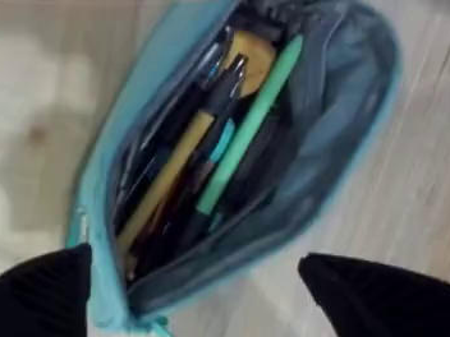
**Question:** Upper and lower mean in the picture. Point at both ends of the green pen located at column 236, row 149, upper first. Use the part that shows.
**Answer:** column 300, row 35 and column 182, row 248

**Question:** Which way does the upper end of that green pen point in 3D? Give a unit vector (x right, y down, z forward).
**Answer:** (0.46, -0.89, 0.02)

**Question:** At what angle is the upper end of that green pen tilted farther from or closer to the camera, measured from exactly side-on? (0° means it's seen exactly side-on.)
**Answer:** Farther by 4°.

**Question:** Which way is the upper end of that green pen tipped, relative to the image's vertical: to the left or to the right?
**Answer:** Right.

